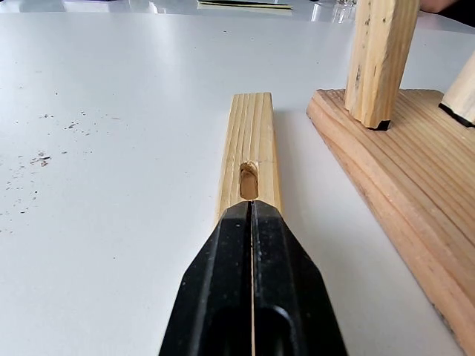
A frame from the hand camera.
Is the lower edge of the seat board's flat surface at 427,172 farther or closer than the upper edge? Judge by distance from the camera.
Closer.

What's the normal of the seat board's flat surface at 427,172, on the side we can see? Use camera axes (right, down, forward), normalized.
[0.04, -0.71, -0.70]

